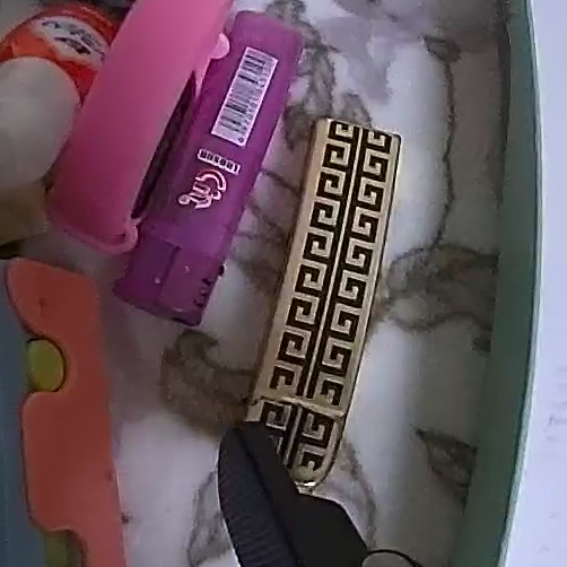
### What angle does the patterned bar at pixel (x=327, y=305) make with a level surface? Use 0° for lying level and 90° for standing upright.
1 degree

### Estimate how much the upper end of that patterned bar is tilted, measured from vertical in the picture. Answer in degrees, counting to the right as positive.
14

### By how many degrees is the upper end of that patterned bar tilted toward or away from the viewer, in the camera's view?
Away from the viewer by 19 degrees

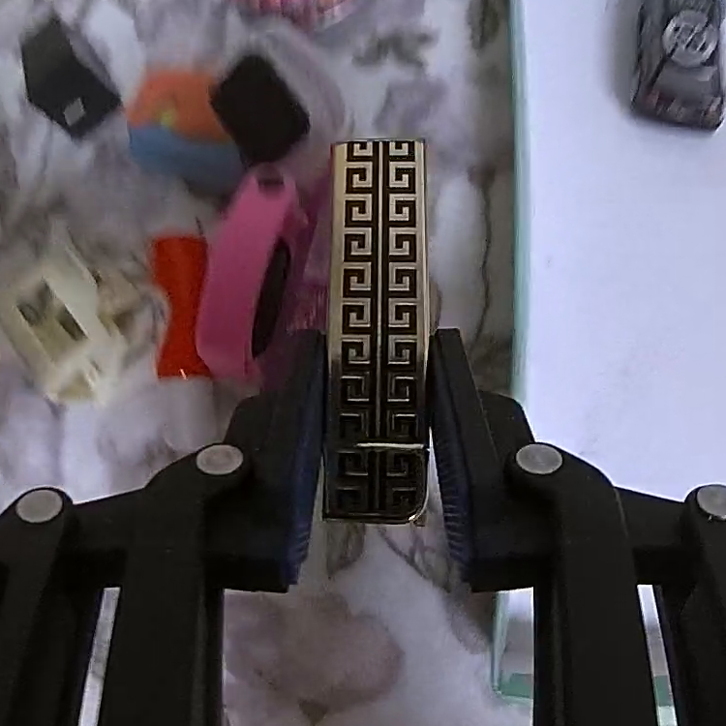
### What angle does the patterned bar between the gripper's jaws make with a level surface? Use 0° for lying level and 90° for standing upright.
7 degrees

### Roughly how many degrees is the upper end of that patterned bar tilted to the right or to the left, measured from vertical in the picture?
To the right by 1 degree

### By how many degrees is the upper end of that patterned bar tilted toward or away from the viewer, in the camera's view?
Away from the viewer by 4 degrees

